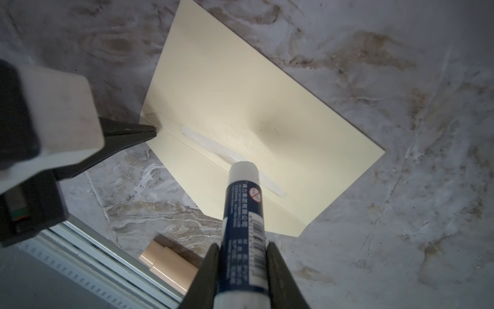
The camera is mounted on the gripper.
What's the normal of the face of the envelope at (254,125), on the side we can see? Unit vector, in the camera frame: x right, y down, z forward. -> x=-0.08, y=0.41, z=-0.91
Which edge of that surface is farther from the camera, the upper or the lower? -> lower
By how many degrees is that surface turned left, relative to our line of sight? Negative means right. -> 3
